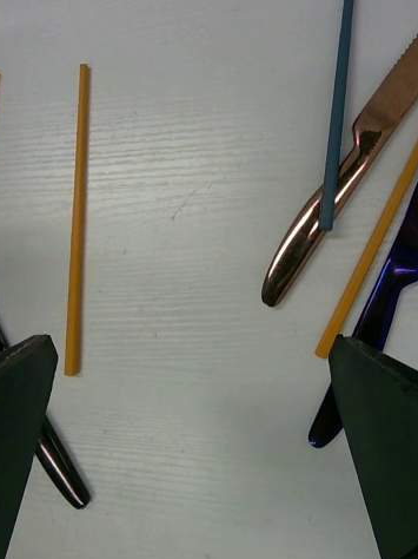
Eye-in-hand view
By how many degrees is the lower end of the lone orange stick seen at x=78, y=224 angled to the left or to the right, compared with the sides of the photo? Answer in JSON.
{"direction": "left", "degrees": 2}
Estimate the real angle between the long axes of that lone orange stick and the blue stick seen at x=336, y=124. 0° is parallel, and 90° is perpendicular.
6°
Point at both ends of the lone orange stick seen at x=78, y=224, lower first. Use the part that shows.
x=72, y=375 and x=85, y=64
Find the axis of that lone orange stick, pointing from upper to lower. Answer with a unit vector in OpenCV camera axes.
(-0.04, 1.00, 0.01)
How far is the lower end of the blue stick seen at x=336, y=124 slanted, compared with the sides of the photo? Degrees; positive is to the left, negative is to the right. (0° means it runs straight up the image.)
6
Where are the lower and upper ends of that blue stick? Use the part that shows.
x=324, y=231 and x=349, y=0
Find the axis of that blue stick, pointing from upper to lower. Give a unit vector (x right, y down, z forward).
(-0.12, 0.99, -0.05)
